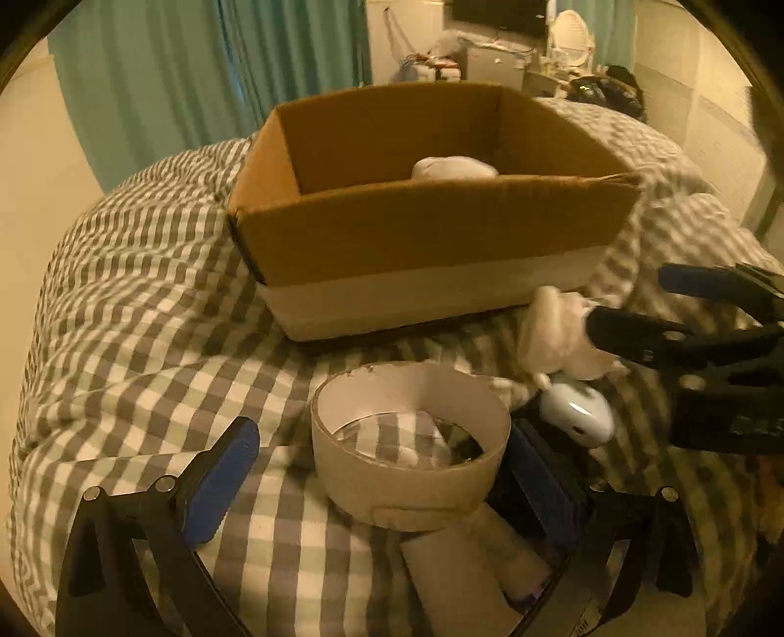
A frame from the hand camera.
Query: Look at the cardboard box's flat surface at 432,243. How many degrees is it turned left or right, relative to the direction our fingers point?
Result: right by 12 deg
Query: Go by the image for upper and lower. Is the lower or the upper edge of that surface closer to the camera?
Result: upper
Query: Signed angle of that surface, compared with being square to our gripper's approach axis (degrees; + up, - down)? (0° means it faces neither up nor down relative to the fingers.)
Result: -40
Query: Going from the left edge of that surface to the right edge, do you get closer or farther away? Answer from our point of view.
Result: farther away
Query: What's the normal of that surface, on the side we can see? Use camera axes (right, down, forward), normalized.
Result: [0.18, 0.79, -0.59]
